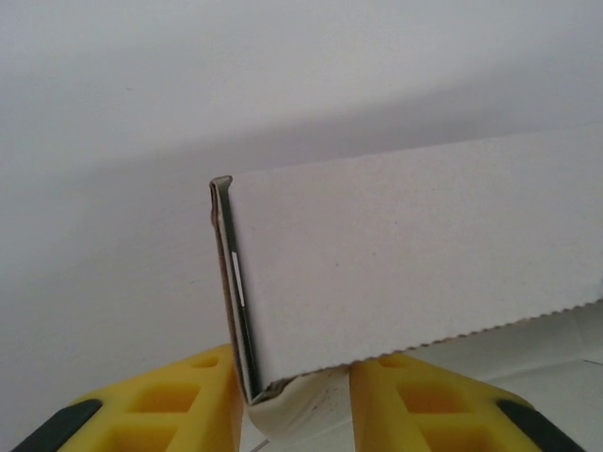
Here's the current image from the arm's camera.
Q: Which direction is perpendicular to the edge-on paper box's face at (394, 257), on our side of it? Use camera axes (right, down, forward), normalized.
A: [0.04, -0.48, -0.88]
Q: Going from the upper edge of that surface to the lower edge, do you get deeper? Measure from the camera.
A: No.
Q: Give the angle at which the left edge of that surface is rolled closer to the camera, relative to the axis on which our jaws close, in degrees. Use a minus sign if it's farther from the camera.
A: 3
